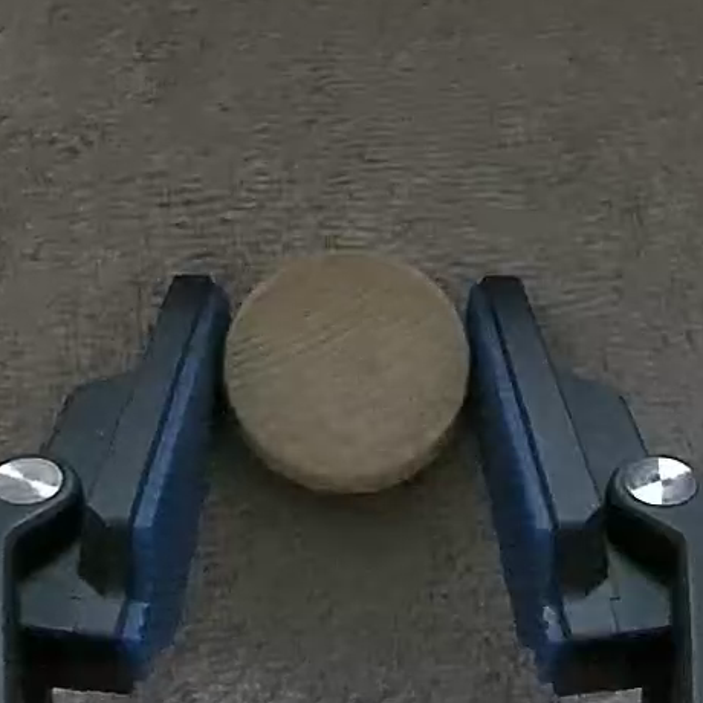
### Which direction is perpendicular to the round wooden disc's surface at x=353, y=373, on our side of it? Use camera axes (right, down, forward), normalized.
(-0.04, -0.24, -0.97)

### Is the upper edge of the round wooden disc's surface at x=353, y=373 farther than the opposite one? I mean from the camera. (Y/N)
Y

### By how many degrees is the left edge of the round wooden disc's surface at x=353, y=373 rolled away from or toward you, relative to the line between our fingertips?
away by 3 deg

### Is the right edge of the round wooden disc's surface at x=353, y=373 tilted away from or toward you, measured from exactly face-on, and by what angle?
toward by 2 deg

